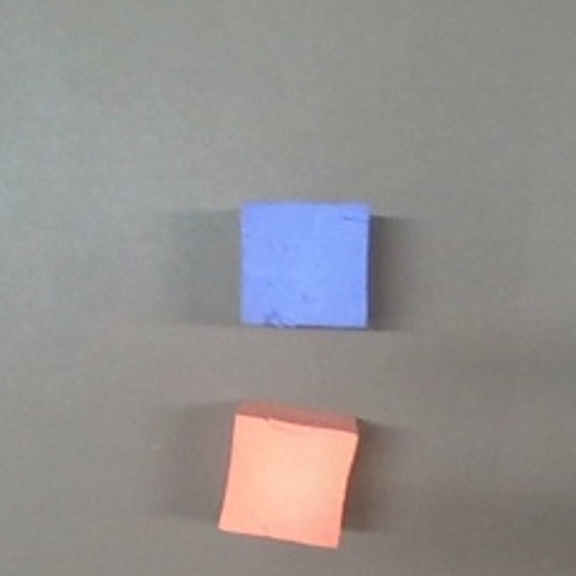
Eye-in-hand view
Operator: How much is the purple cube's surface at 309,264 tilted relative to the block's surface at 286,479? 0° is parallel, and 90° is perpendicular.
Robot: 2°
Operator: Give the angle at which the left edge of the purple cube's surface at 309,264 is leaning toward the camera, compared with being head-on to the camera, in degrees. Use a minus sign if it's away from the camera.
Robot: 0
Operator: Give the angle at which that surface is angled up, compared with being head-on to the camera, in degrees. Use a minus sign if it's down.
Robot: 0
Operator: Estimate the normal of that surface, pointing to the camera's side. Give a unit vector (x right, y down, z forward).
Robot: x=-0.02, y=0.02, z=-1.00
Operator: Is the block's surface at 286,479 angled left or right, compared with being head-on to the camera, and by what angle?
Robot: 3° left
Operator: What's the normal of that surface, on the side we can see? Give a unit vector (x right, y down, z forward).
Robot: x=-0.05, y=0.01, z=-1.00
